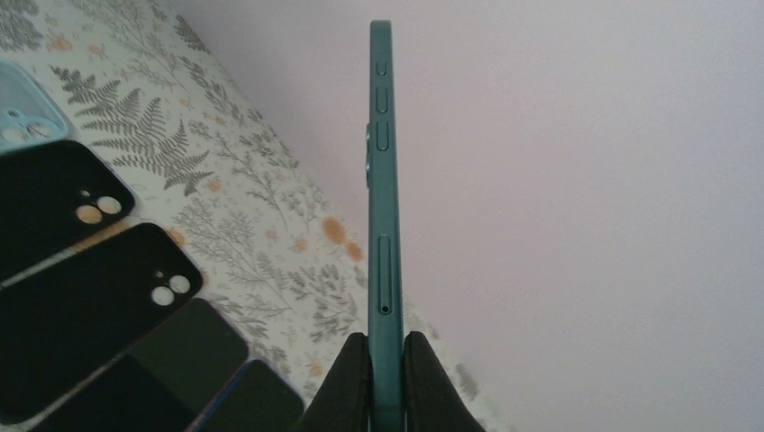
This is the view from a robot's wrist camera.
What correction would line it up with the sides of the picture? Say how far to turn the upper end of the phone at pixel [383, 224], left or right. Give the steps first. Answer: Ends: upper [379, 21]; lower [388, 431]
Result: Turn it right by 1 degree.
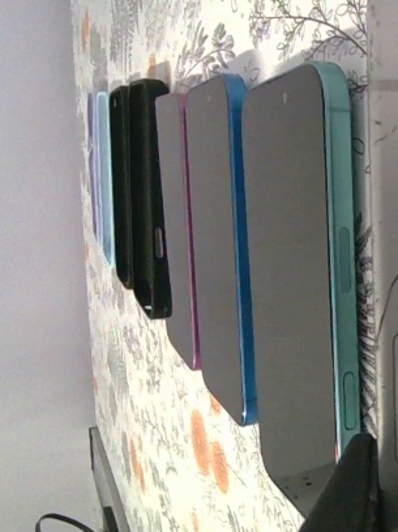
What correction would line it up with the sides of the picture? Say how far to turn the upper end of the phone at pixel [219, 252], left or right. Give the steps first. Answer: Ends: upper [209, 73]; lower [229, 426]
Result: Turn it right by 3 degrees.
